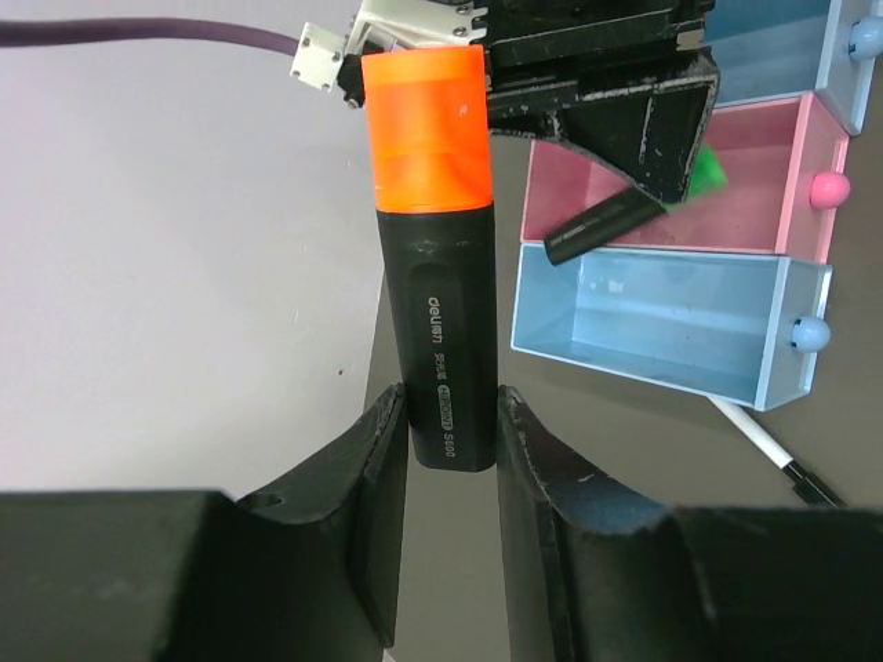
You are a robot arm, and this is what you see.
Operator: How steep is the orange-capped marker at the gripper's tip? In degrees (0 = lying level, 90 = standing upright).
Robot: 20 degrees
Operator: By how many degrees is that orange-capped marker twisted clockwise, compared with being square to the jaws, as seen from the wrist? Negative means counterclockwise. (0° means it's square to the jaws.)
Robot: -4
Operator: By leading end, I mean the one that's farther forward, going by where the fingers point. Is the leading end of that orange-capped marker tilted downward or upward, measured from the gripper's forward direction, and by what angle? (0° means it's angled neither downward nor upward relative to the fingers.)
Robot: 63 degrees up
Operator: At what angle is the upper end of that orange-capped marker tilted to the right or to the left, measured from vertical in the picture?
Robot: 5 degrees left
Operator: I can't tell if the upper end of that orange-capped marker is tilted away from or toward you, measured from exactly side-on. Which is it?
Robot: Toward
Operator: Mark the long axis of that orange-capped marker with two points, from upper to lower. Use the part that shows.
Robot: (420, 49) and (455, 473)
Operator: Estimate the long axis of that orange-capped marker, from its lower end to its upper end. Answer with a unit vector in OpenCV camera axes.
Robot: [-0.08, -0.92, -0.38]
